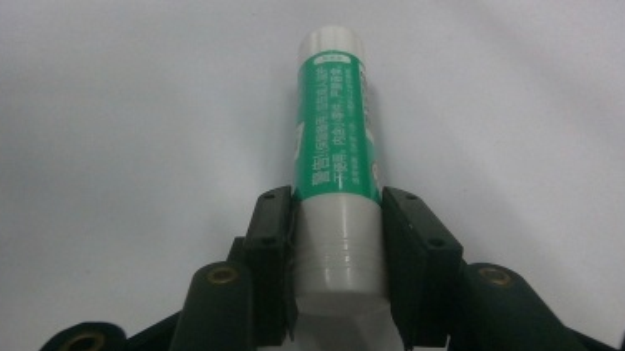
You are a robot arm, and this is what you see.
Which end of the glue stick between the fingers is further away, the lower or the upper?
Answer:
Upper.
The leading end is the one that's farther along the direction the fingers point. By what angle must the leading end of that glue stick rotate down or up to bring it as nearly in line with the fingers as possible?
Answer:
Turn it 43° down.
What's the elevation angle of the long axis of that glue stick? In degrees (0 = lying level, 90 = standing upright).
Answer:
0°.
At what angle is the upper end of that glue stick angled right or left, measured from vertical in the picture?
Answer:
2° left.
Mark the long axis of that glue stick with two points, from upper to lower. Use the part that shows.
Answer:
(331, 26) and (342, 315)
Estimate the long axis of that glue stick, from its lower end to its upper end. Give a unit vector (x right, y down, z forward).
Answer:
(0.00, -0.84, 0.54)
